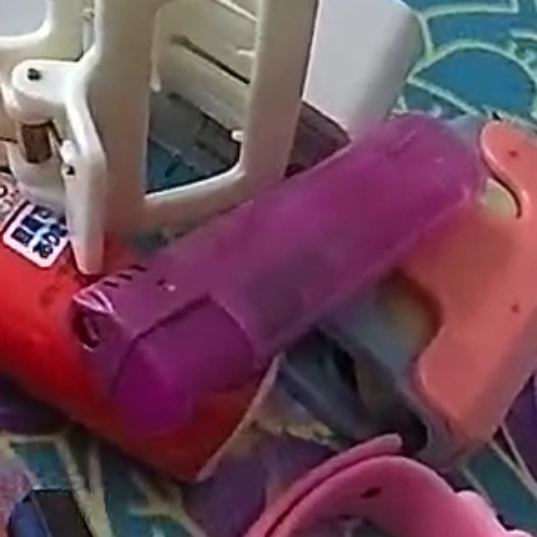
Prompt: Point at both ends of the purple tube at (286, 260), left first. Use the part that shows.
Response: (97, 382) and (469, 131)

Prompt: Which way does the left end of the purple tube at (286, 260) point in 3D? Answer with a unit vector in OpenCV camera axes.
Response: x=-0.58, y=0.37, z=-0.73

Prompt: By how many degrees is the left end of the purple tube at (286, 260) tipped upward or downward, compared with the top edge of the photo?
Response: 34° downward

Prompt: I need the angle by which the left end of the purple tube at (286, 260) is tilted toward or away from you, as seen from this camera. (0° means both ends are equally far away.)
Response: 51° toward me

